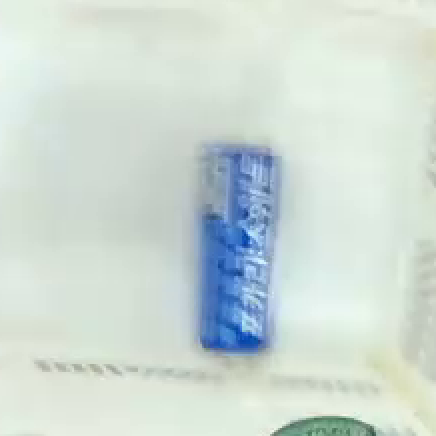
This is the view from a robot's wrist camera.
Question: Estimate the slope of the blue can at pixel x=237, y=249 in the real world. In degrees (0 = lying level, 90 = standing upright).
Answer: 2 degrees.

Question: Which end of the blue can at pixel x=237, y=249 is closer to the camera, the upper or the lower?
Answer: Upper.

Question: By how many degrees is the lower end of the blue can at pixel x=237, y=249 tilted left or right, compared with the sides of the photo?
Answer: 3 degrees left.

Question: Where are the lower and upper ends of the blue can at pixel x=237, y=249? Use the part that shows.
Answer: x=233, y=353 and x=244, y=145

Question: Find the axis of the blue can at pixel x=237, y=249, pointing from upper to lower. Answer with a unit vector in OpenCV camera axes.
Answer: x=-0.04, y=0.99, z=0.14

